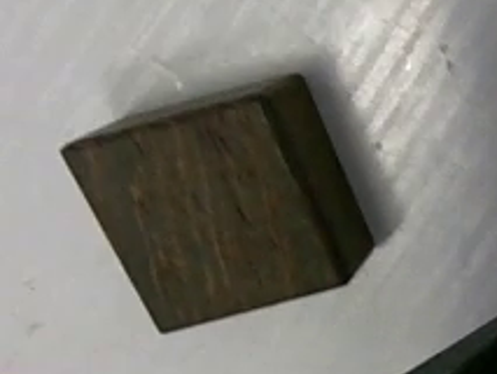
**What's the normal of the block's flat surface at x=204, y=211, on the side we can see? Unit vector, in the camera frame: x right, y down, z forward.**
(-0.37, 0.31, -0.88)

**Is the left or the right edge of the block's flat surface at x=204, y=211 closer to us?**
Right

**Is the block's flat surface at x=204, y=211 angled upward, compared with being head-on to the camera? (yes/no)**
No

